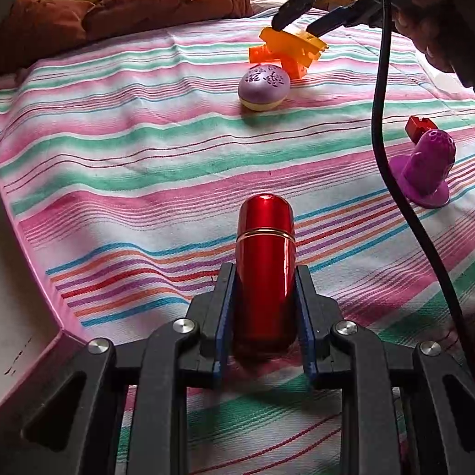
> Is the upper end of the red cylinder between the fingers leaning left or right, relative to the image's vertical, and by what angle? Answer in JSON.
{"direction": "right", "degrees": 2}
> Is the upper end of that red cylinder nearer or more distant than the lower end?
More distant
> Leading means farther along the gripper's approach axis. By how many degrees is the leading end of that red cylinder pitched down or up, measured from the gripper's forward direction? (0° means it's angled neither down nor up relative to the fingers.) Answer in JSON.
{"direction": "up", "degrees": 39}
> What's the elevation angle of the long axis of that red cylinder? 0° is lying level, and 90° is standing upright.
6°
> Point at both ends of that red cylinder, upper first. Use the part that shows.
(269, 194) and (263, 359)
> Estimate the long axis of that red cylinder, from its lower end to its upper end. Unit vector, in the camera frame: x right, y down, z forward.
[0.08, -0.88, 0.47]
